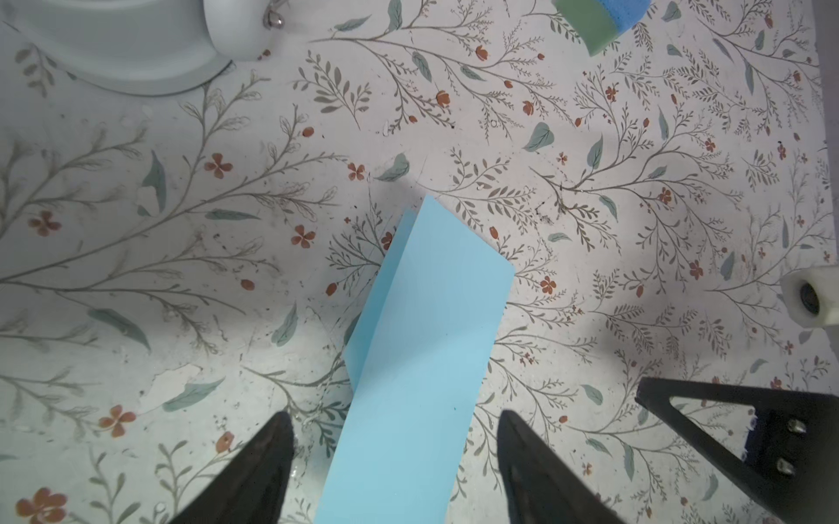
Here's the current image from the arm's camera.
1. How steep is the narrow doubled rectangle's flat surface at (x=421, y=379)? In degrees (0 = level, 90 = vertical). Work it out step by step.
Normal (right, down, forward): x=0.49, y=-0.04, z=-0.87
Up: x=0.35, y=-0.06, z=-0.93
Result: 9°
